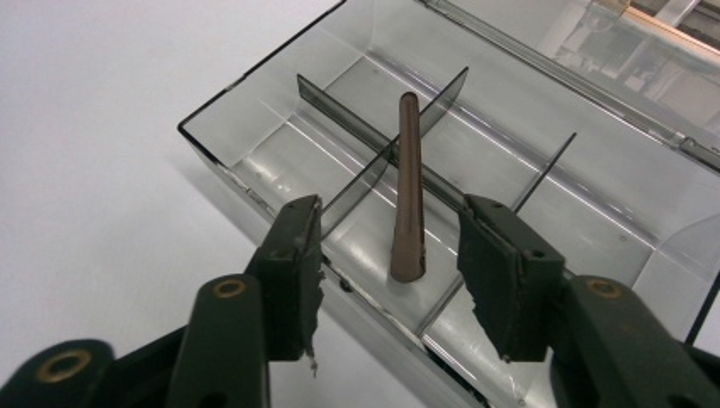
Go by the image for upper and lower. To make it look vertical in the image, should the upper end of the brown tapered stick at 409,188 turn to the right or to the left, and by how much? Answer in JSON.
{"turn": "none", "degrees": 0}
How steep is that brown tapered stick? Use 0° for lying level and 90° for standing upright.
11 degrees.
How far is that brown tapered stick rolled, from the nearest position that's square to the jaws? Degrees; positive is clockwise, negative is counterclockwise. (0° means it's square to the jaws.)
1
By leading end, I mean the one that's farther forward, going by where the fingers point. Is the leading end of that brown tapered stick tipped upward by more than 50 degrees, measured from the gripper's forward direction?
Yes.
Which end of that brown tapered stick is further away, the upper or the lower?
The upper end.
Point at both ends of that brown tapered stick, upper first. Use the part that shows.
408,92 and 410,281
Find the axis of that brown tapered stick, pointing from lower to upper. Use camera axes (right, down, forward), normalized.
[0.02, -0.98, 0.22]
